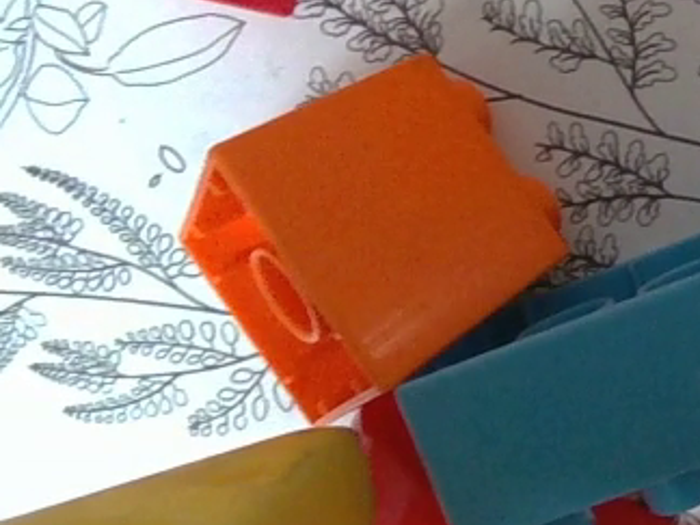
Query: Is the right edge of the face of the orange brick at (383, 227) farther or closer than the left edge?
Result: farther
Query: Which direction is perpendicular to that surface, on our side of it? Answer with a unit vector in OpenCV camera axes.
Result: x=0.28, y=-0.21, z=-0.94
